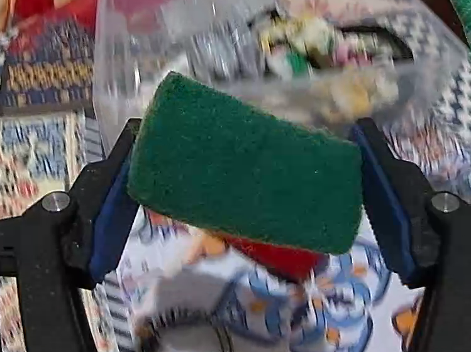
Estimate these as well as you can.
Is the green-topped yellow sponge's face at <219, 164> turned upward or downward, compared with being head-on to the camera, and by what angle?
upward by 7°
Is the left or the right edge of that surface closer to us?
the left edge
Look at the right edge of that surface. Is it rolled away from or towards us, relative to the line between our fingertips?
away from us
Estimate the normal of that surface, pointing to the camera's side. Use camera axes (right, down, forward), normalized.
x=0.30, y=-0.09, z=-0.95
